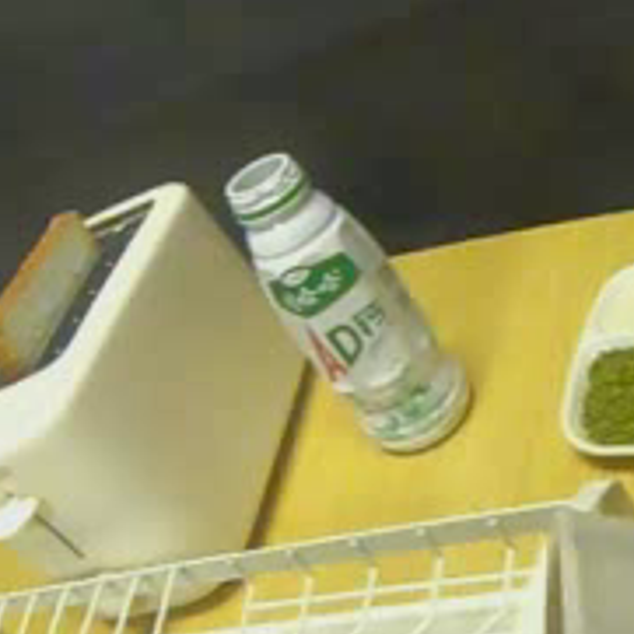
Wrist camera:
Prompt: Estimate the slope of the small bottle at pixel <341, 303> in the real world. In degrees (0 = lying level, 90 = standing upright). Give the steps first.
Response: Ends: upper <247, 165>; lower <441, 441>
Axis, lower to upper (right, down, forward): x=-0.51, y=-0.75, z=-0.42
Up: x=-0.51, y=-0.72, z=-0.47
Result: 87 degrees.

